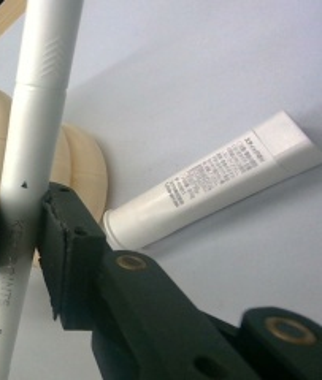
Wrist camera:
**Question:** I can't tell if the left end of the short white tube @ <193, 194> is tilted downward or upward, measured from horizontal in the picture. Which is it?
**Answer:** downward

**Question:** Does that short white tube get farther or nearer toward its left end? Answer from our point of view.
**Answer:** farther

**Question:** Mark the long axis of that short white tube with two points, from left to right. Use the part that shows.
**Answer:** <107, 240> and <304, 134>

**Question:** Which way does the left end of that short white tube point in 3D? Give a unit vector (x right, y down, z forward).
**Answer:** x=-0.80, y=0.52, z=0.29

